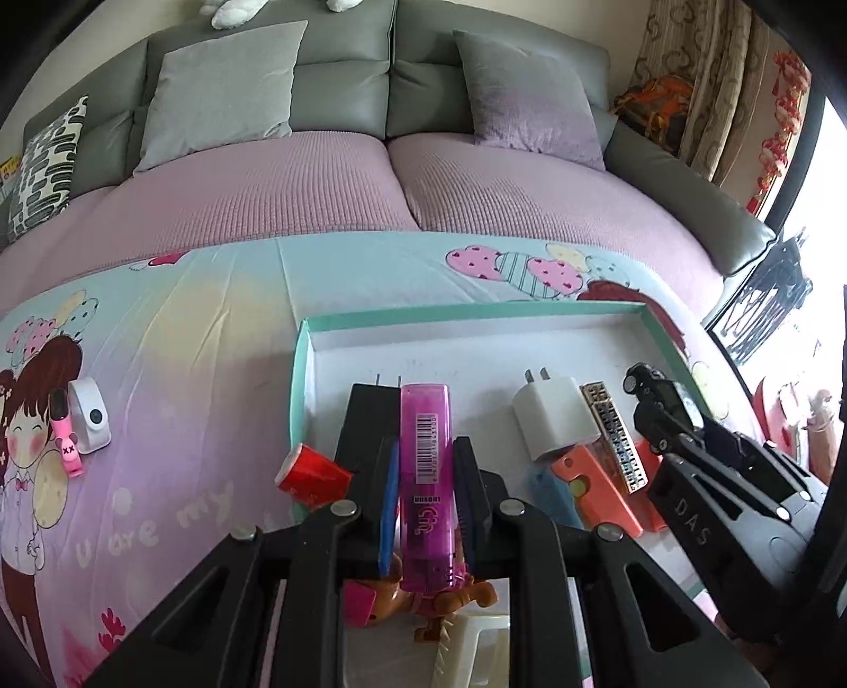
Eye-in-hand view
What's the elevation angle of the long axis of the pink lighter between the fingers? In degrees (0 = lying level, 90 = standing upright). 14 degrees.
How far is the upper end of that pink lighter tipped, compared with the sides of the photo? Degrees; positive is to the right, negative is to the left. -2
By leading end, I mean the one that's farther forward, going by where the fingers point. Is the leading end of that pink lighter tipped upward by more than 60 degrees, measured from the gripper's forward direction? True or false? False.
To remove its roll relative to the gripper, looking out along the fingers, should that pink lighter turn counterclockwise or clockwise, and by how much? Turn it 2 degrees CW.
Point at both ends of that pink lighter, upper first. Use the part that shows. [422, 384] and [429, 594]
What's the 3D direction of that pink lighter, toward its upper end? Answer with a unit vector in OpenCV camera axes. x=-0.03, y=-0.89, z=0.45
